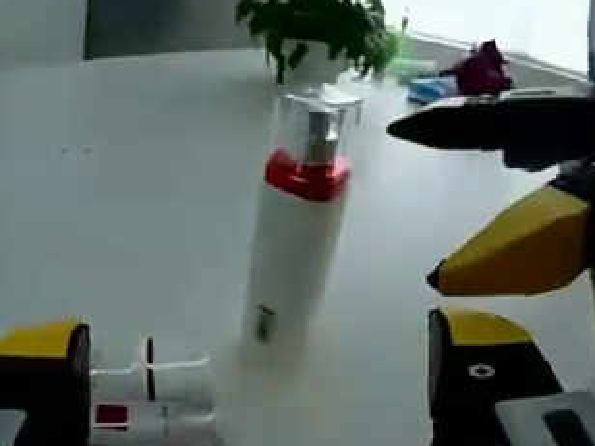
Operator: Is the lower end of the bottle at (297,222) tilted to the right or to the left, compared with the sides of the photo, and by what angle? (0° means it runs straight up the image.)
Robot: left by 9°
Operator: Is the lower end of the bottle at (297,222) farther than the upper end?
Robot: yep
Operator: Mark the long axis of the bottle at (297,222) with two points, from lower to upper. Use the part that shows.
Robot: (272,359) and (317,84)
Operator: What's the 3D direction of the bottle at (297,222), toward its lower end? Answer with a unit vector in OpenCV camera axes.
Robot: (-0.14, 0.89, 0.43)
